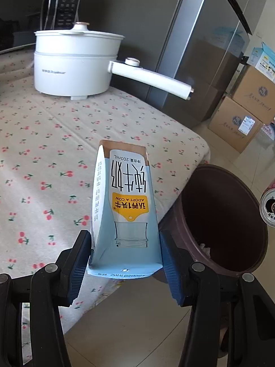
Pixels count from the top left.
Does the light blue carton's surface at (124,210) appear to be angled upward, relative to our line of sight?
yes
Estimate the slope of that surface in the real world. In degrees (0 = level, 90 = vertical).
5°
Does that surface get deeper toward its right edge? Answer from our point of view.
yes
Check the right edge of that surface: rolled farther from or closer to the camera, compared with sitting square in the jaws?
farther
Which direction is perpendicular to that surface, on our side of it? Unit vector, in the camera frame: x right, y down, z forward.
[0.30, -0.53, -0.79]
